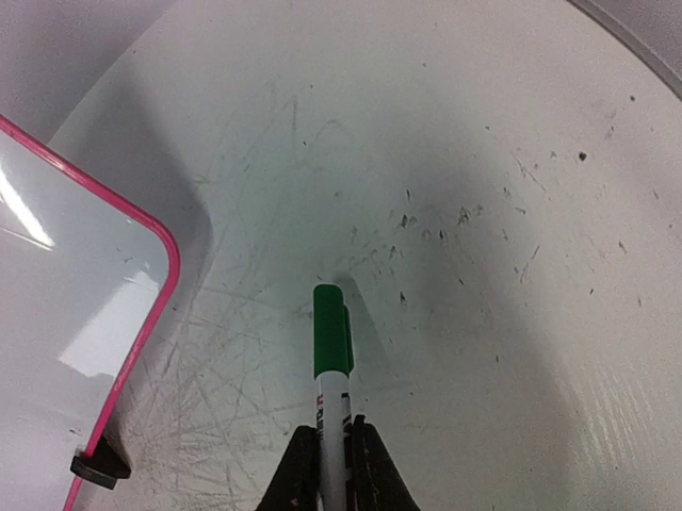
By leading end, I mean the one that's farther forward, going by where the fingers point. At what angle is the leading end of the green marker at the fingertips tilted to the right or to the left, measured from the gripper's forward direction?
1° left
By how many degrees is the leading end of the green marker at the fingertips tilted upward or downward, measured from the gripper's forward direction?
4° up
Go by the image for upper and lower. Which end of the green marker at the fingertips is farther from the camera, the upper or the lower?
upper
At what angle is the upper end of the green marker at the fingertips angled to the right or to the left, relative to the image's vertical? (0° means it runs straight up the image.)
2° left
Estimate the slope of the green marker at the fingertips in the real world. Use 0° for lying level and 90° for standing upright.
39°
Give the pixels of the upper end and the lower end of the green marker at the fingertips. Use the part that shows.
<331, 284> and <337, 510>
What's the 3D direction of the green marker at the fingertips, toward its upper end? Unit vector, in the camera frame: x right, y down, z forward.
x=-0.04, y=-0.50, z=0.86
